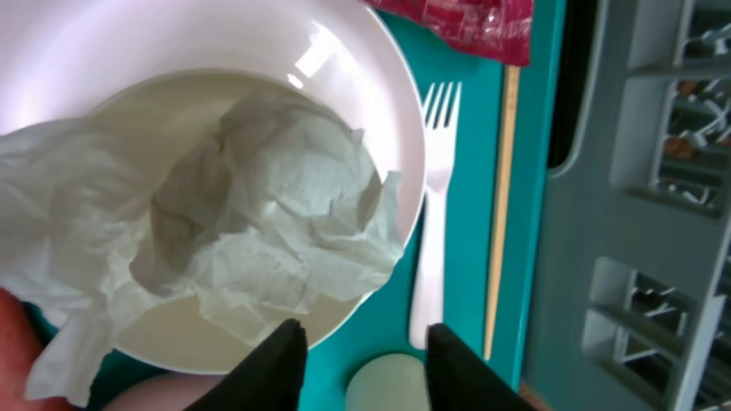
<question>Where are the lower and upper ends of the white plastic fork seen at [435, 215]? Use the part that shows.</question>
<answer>[424, 349] and [445, 82]</answer>
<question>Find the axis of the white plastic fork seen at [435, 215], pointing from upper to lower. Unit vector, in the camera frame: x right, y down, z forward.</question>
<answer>[-0.02, 0.95, 0.30]</answer>
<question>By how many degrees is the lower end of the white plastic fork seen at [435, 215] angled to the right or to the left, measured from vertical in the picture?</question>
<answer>5 degrees left.</answer>
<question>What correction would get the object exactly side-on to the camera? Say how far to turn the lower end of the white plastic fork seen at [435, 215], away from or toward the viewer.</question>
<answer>Turn it 21 degrees toward the viewer.</answer>
